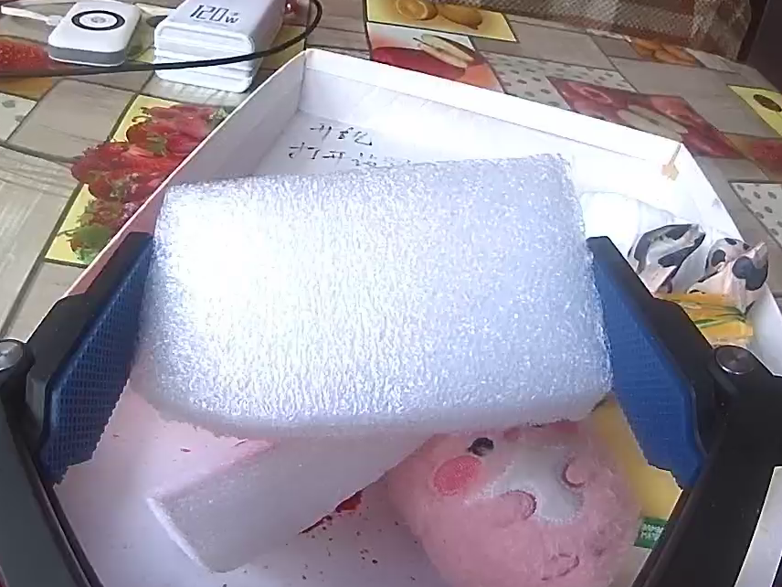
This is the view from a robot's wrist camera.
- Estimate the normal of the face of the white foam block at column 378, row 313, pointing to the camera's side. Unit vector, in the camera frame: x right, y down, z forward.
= (0.01, -0.36, -0.93)
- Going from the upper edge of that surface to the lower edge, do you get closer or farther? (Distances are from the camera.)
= closer
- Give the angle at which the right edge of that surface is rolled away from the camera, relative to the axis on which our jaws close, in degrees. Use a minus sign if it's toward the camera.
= -2
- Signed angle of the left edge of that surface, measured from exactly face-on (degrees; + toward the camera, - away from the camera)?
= -1
